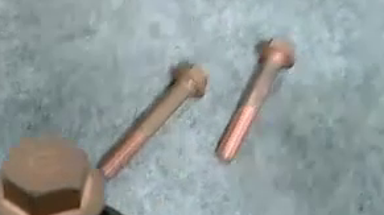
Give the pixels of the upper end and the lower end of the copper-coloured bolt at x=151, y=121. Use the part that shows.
x=201, y=68 and x=101, y=174
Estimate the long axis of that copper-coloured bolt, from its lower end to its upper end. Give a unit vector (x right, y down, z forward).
[0.60, -0.66, 0.45]
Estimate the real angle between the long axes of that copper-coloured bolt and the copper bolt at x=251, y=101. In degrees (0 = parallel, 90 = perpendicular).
13°
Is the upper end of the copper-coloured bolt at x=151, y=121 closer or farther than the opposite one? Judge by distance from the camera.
farther
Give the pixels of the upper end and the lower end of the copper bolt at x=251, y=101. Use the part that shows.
x=283, y=40 and x=221, y=159
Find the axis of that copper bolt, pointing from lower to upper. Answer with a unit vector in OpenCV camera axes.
[0.44, -0.80, 0.40]
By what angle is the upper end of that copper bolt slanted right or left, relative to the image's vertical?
right by 28°
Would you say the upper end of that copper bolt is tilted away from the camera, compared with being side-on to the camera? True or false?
true
